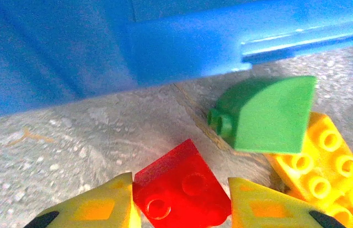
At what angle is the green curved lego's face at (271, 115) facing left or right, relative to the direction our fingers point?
right by 7 degrees
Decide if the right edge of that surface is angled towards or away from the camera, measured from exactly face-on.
away
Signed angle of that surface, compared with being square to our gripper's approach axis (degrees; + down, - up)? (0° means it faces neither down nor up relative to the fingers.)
-17
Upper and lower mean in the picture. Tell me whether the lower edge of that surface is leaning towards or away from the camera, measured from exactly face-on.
away
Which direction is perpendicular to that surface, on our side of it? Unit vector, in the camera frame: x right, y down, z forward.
x=0.09, y=0.16, z=-0.98
